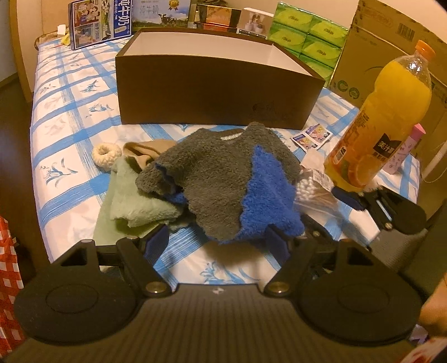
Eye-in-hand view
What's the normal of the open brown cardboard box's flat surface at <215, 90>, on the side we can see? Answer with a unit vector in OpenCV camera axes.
[0.18, 0.79, -0.59]
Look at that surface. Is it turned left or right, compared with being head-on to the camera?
right
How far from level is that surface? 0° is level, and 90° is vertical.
90 deg
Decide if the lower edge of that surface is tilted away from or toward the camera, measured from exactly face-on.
away
